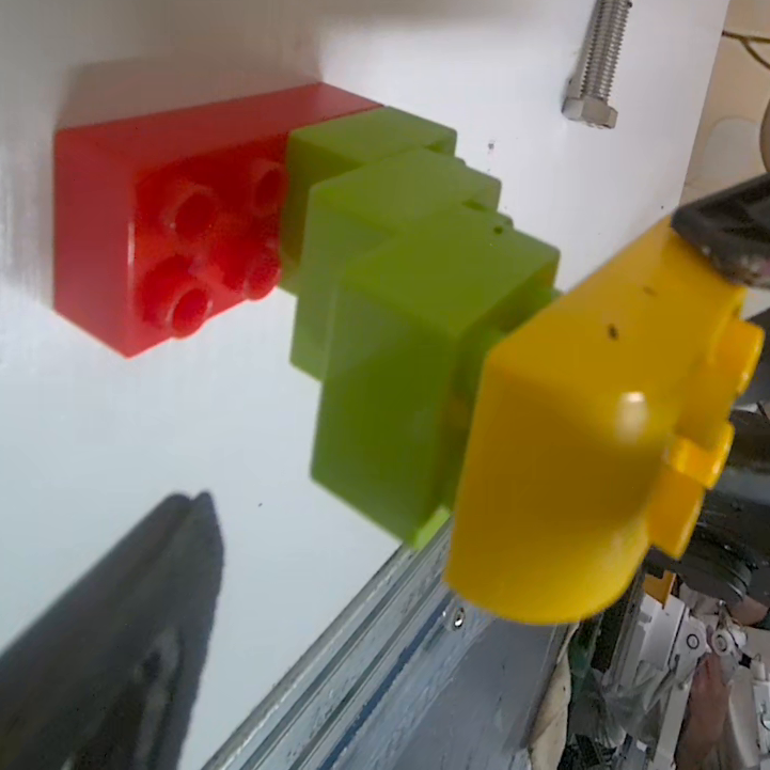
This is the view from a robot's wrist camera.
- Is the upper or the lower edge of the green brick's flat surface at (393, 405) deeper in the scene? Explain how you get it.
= Normal (right, down, forward): x=-0.55, y=0.35, z=-0.76
Result: the lower edge
